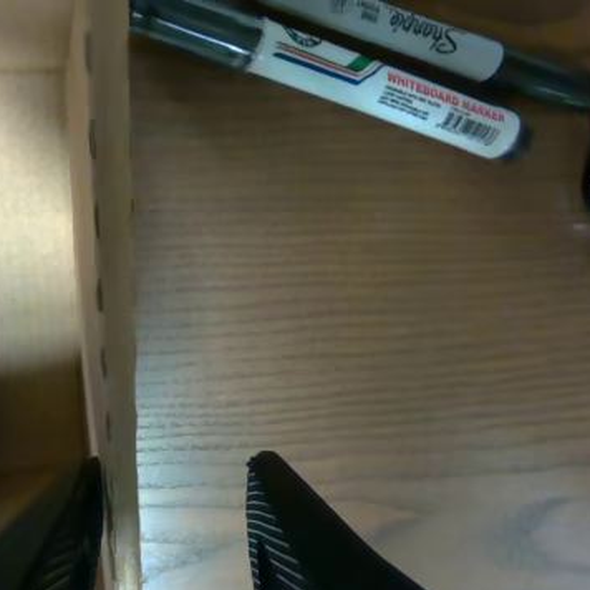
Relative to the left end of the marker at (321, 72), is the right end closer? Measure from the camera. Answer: no
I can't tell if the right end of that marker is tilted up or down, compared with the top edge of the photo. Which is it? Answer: down
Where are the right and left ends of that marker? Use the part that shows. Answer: (528, 140) and (131, 10)
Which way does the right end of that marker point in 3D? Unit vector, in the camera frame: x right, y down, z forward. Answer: (0.88, 0.20, 0.42)
